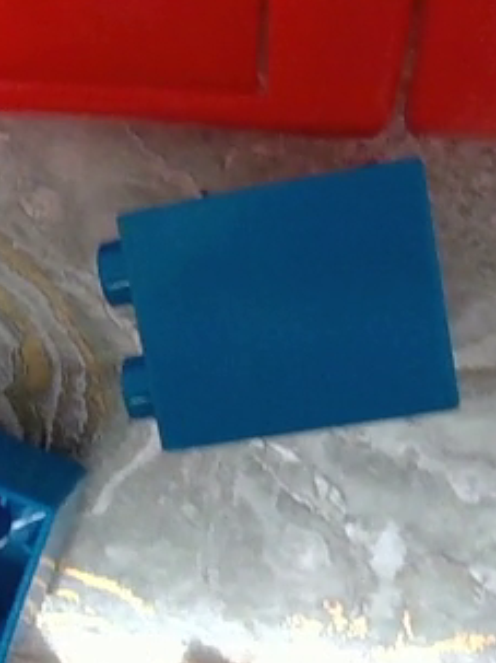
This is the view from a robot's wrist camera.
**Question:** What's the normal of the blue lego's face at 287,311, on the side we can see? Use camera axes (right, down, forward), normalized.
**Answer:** (-0.10, 0.16, -0.98)

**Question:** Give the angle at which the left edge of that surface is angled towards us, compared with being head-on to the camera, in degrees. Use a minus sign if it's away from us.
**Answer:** -3

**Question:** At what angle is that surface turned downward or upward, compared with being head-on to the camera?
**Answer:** Downward by 8 degrees.

